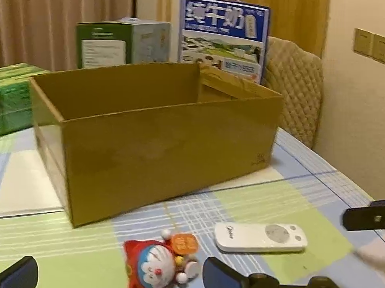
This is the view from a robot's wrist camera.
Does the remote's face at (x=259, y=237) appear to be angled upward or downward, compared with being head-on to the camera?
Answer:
up
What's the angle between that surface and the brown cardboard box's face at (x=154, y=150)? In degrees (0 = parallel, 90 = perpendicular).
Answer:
90°
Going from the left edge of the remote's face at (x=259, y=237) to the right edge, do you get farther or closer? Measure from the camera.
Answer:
farther
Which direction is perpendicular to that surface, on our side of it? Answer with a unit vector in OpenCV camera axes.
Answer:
[0.12, -0.88, -0.47]
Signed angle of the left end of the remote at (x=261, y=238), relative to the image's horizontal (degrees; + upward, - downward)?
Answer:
3
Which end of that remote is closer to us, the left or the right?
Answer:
left
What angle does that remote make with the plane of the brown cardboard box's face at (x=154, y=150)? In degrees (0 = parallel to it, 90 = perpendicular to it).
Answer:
33°
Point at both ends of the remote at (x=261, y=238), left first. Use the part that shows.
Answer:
(x=214, y=236) and (x=307, y=240)
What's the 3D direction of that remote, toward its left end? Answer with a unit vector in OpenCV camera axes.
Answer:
[-0.99, -0.08, -0.11]
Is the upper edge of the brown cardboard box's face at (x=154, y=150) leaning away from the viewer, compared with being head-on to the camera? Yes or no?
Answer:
no
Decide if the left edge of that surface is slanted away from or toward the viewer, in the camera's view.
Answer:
toward
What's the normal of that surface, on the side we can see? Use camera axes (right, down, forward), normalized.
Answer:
[0.60, 0.43, -0.68]
